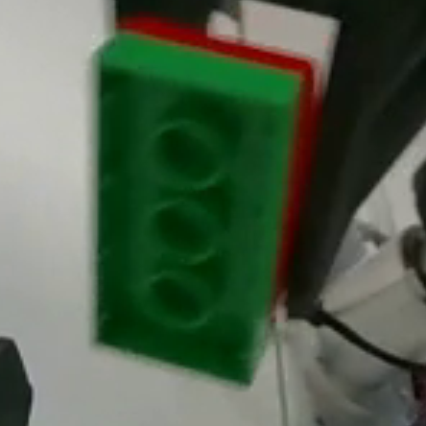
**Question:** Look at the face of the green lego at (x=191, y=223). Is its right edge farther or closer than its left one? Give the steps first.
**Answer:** Normal (right, down, forward): (-0.25, 0.56, -0.79)
Result: closer

